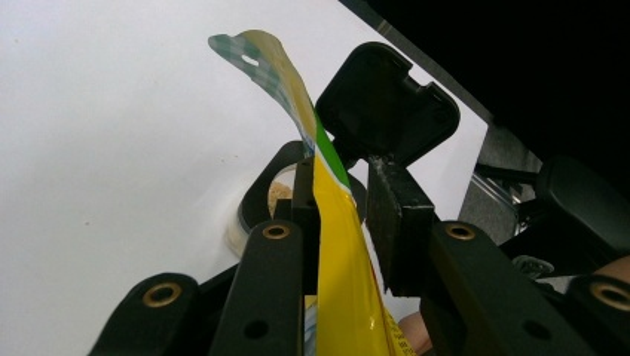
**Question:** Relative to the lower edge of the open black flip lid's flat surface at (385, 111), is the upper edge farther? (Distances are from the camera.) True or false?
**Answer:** false

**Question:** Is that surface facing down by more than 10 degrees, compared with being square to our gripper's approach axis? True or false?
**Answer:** true

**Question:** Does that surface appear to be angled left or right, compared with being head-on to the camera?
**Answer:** left

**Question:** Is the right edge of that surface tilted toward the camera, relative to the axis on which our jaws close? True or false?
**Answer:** true

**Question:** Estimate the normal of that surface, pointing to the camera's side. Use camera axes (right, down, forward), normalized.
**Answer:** x=-0.42, y=0.65, z=-0.63

